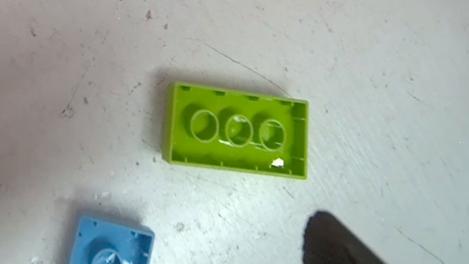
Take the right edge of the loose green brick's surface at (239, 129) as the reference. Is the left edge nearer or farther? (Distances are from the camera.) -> nearer
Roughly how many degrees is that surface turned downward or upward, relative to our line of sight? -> downward by 9 deg
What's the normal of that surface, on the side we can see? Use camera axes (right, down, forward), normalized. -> x=0.46, y=0.14, z=-0.88
